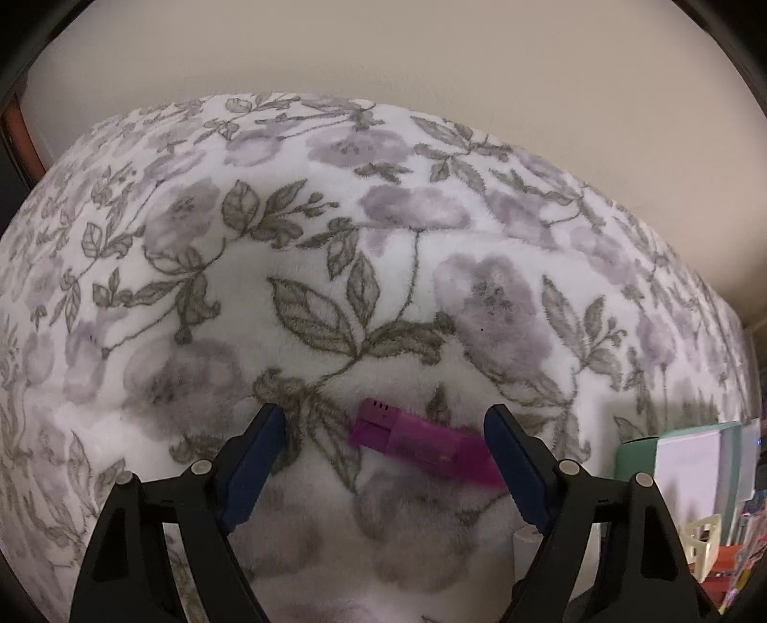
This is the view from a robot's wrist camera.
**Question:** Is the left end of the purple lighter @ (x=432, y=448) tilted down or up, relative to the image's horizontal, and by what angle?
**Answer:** 22° up

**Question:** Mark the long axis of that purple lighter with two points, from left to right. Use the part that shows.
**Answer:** (x=356, y=414) and (x=510, y=477)

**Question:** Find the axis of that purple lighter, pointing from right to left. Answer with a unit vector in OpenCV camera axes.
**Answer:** [-0.90, -0.43, 0.06]

